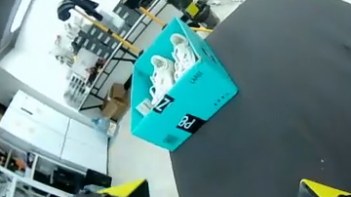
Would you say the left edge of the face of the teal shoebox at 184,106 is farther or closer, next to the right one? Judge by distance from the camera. closer
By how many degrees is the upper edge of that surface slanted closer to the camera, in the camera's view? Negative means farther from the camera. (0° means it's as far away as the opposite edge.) 40
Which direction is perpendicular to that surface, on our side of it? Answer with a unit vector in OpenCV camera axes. x=0.18, y=0.59, z=-0.78
